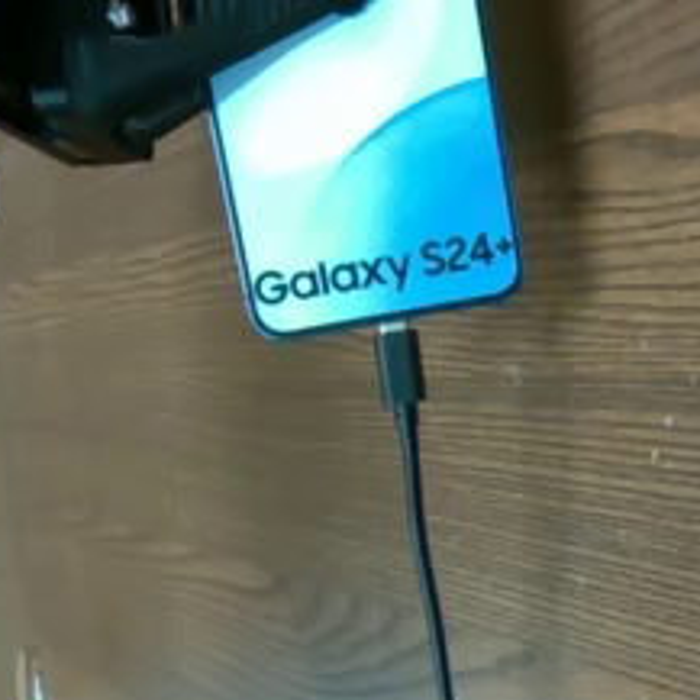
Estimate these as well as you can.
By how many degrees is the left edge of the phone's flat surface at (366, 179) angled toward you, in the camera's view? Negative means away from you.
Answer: -4
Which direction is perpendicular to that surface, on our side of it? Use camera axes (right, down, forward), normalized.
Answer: (-0.09, 0.00, -1.00)
